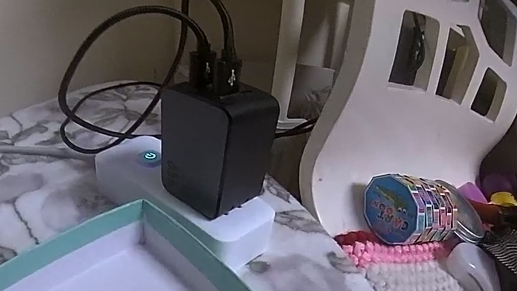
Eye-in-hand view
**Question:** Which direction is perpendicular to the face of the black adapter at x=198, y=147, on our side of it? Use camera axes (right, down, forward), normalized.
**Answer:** [-0.58, 0.29, -0.76]

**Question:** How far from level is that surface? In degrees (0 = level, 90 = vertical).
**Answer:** 88 deg

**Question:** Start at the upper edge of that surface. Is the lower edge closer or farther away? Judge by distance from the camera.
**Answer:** farther away

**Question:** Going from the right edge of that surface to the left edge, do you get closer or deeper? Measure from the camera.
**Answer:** deeper

